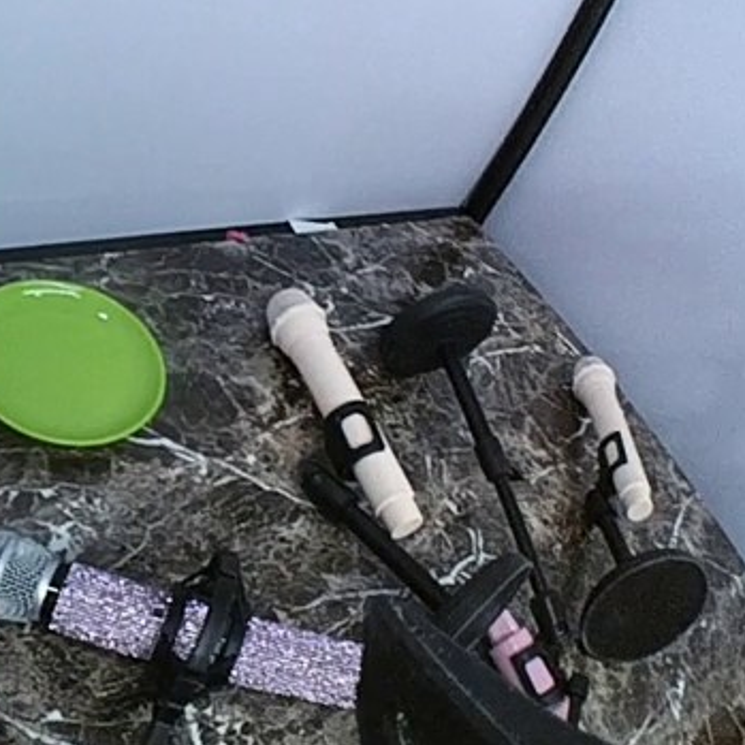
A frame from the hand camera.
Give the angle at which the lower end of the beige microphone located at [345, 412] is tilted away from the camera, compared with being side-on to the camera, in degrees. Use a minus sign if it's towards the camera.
-32
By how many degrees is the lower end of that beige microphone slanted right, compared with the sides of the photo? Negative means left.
27
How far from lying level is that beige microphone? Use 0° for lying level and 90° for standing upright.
4 deg.
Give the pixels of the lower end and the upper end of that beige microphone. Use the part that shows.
[405, 536] and [281, 291]
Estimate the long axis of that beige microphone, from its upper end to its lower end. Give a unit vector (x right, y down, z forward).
(0.43, 0.73, -0.53)
